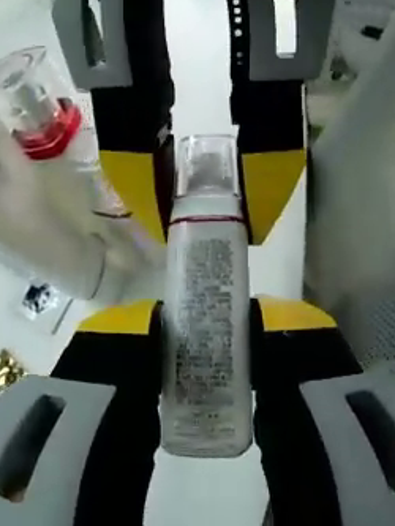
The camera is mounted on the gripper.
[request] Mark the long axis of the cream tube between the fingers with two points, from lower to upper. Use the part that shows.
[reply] (206, 457) and (206, 136)
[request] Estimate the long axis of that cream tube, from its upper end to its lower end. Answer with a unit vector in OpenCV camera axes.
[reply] (-0.01, 0.93, -0.37)
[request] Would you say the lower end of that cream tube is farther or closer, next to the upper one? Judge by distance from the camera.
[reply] Closer.
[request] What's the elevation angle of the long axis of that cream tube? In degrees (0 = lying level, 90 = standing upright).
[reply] 2 degrees.
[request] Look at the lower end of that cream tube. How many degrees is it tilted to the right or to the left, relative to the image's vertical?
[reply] 0 degrees.
